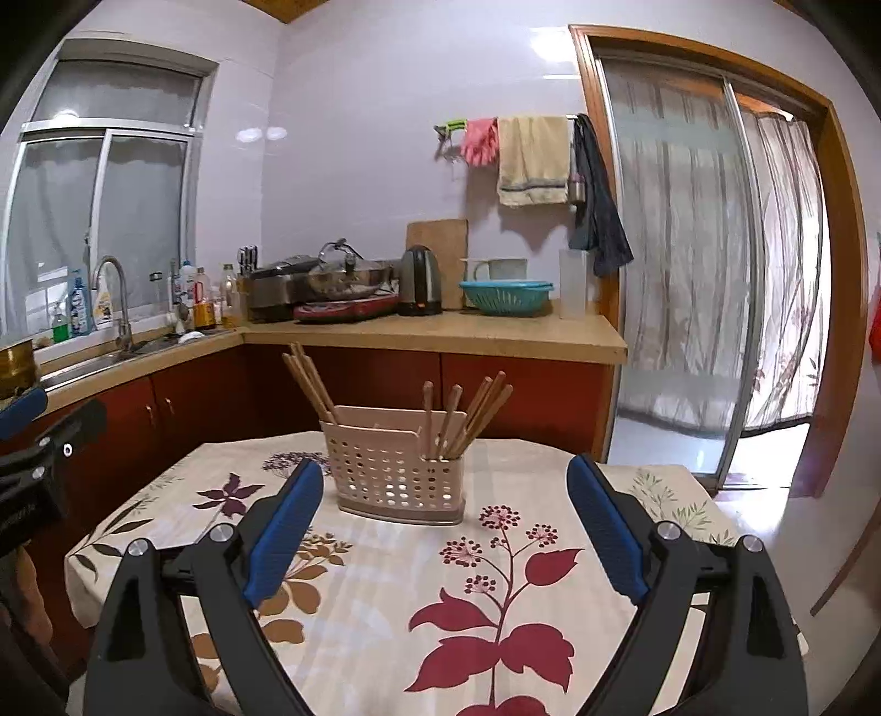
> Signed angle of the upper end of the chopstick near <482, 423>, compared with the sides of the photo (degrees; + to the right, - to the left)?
39
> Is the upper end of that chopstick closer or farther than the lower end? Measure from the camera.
Closer
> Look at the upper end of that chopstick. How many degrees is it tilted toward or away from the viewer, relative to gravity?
Toward by 18 degrees
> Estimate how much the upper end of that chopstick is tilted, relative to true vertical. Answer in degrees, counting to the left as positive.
-31
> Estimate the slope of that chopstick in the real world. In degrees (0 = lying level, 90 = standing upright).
55 degrees
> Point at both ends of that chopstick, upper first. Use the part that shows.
<511, 385> and <451, 460>
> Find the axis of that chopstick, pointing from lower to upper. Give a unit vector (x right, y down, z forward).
(0.44, -0.74, -0.51)
